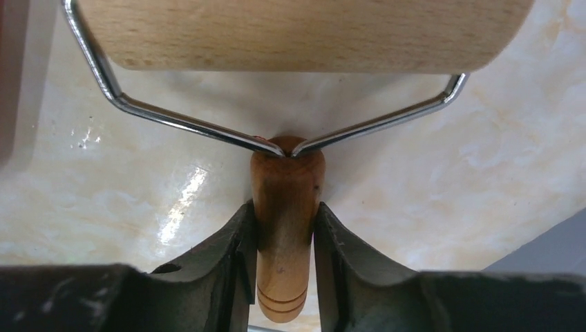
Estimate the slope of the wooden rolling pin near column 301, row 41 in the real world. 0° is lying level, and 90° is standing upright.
1 degree
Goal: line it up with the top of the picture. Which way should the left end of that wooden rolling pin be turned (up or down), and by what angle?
0 degrees
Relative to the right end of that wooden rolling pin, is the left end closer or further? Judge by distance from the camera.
closer
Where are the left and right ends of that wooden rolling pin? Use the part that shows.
column 88, row 41 and column 520, row 44
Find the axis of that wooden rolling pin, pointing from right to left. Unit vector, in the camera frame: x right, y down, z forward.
x=-1.00, y=0.02, z=-0.07
